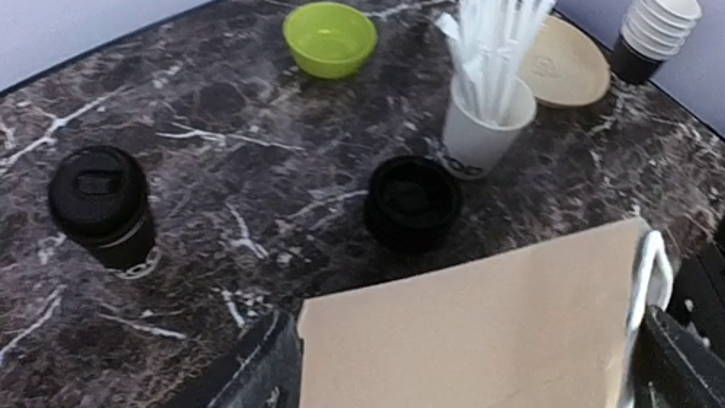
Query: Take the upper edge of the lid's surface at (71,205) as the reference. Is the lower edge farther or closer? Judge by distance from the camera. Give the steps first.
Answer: Normal (right, down, forward): (0.10, -0.49, -0.87)
Result: closer
